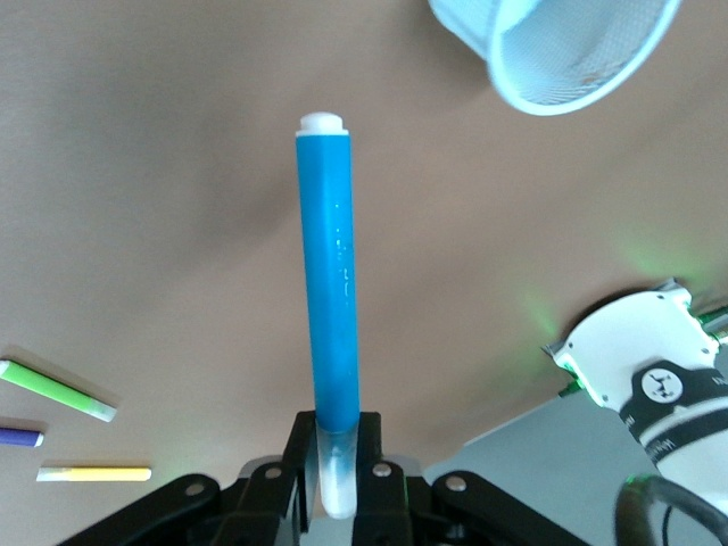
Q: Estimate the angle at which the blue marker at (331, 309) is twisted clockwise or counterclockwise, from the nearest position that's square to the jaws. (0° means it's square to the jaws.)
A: 0°
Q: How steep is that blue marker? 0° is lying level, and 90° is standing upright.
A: 29°
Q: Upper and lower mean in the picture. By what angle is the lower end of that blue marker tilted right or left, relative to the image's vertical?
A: 3° right
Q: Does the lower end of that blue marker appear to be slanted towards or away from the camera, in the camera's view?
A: away
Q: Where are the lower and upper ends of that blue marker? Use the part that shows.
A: (341, 518) and (323, 113)
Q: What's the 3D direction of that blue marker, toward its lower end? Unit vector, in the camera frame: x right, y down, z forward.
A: (0.02, 0.95, 0.30)
